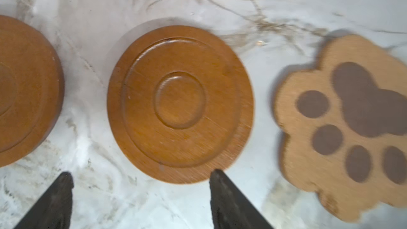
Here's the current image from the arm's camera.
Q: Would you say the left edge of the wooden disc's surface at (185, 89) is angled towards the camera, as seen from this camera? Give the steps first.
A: Normal (right, down, forward): x=0.27, y=0.17, z=-0.95
Result: Yes.
